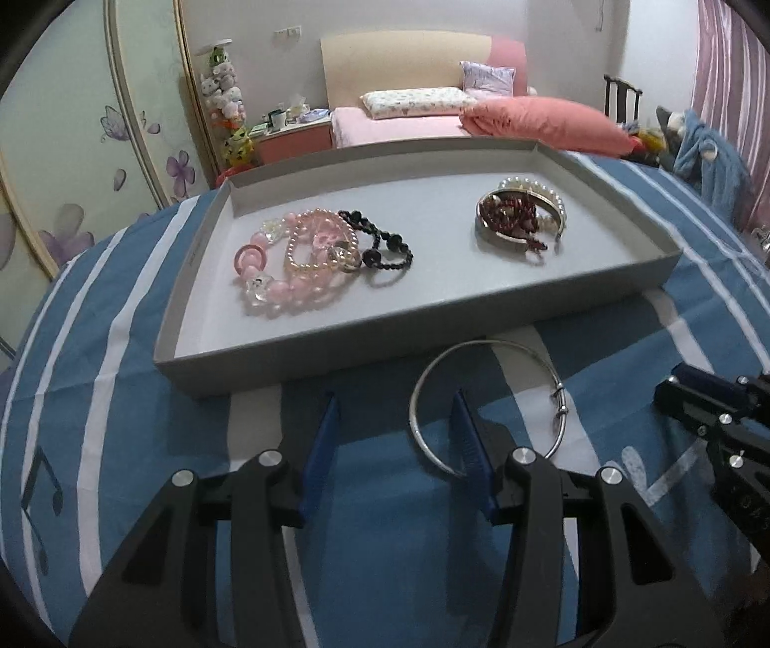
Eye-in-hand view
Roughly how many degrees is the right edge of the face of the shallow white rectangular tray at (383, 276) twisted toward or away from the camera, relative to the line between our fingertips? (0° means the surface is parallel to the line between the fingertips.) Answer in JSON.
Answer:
{"direction": "toward", "degrees": 3}
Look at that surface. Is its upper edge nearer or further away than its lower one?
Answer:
further away
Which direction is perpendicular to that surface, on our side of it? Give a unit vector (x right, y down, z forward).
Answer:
[-0.06, -0.62, -0.78]
